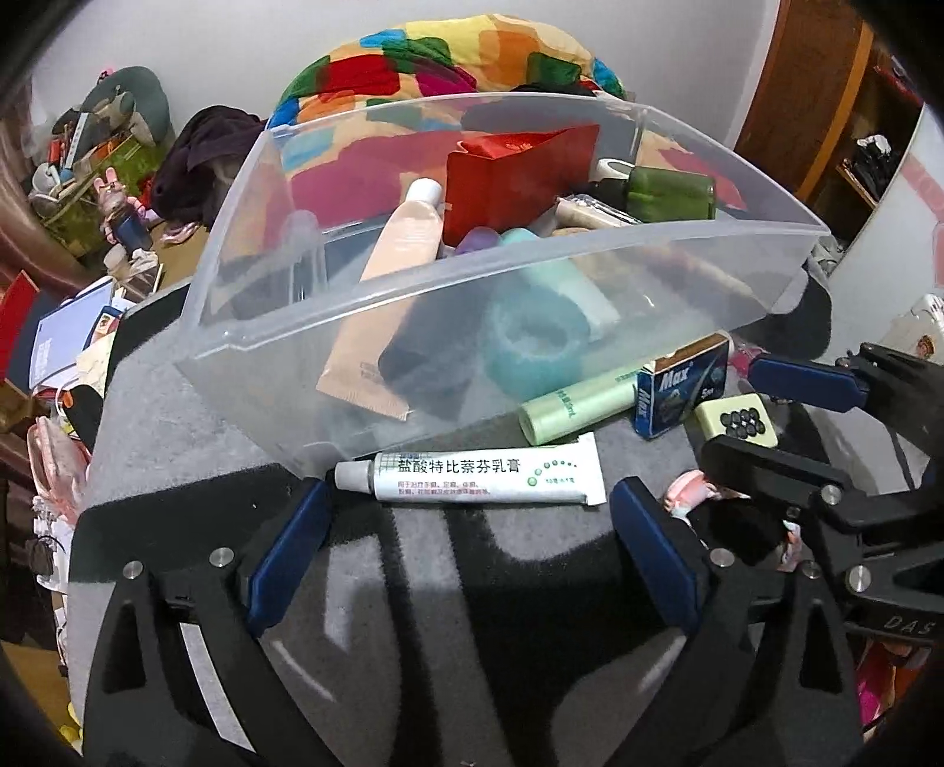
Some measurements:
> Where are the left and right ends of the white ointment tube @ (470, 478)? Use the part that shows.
(335, 477) and (604, 469)
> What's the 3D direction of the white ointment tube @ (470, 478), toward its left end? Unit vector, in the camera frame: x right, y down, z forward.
x=-1.00, y=0.01, z=-0.08
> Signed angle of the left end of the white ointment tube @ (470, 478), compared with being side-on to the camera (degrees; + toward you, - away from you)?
4
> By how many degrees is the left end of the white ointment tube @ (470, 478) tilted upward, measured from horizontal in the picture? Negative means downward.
-2
